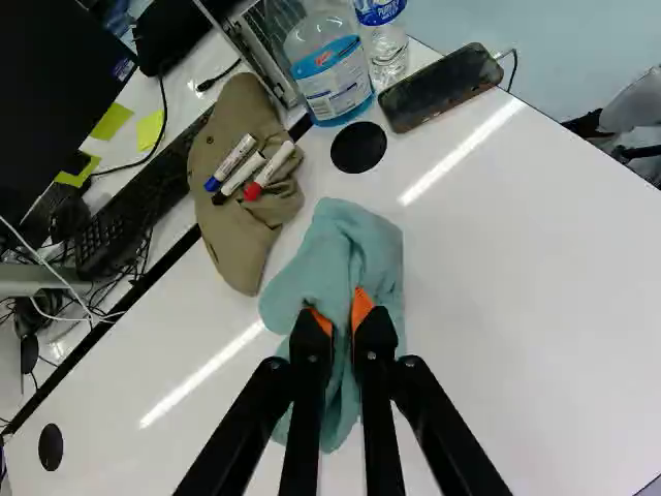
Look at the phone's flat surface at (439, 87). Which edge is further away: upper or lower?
The upper edge
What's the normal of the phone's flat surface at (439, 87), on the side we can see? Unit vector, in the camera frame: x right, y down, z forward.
[-0.32, -0.23, -0.92]
